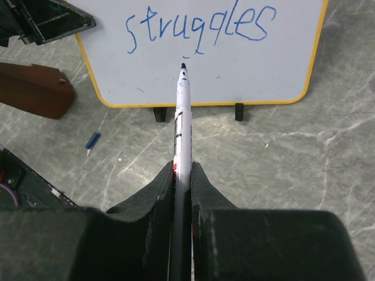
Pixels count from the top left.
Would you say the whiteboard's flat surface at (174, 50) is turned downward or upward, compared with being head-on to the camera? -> downward
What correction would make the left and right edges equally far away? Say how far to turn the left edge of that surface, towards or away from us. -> turn it 8° towards us
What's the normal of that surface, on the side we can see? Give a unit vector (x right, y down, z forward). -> (-0.09, 0.60, -0.80)
